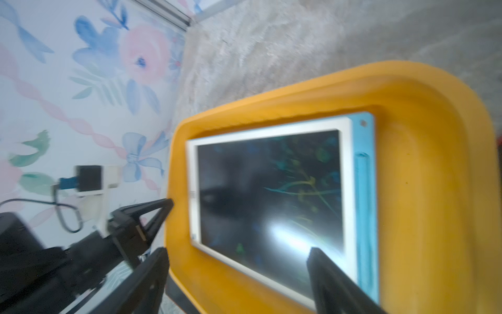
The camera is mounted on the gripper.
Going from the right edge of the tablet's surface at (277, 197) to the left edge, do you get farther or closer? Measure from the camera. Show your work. Normal (right, down, forward): x=-0.61, y=0.04, z=-0.79
Result: farther
